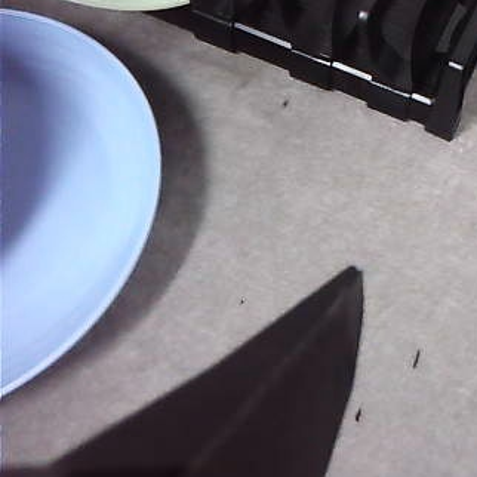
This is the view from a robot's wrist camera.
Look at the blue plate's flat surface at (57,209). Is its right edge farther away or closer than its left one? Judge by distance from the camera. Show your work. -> Normal (right, down, forward): (-0.23, -0.27, -0.93)
Result: Closer
